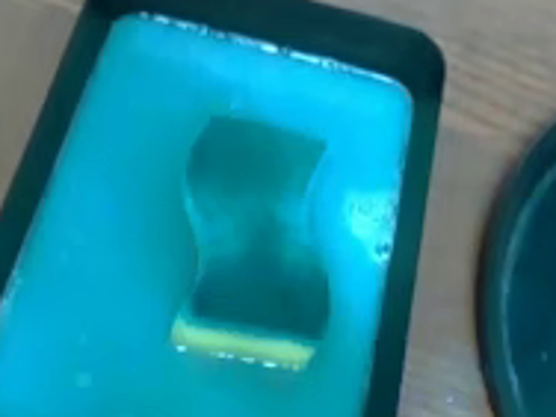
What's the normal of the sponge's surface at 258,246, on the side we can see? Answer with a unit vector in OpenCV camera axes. (0.14, -0.51, -0.85)
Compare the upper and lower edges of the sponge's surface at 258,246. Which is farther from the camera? the upper edge
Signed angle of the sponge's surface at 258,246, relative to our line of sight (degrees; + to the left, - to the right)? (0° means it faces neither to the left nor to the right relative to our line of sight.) -8
